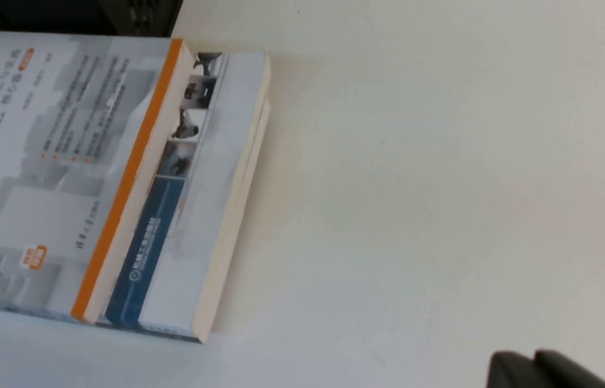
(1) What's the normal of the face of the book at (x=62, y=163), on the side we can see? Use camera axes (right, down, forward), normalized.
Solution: [-0.18, -0.45, -0.87]
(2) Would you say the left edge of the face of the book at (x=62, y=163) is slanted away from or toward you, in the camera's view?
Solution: Away from me.
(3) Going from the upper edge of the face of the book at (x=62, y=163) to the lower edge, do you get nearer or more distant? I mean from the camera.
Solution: Nearer.
